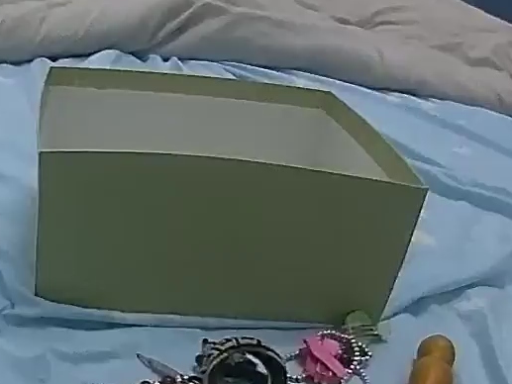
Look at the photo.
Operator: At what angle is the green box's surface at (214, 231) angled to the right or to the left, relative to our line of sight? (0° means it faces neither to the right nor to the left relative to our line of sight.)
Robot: To the right by 12°.
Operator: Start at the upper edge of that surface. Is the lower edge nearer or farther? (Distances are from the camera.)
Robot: Farther.
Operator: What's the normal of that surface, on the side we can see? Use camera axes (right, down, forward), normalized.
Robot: [0.25, 0.40, -0.88]
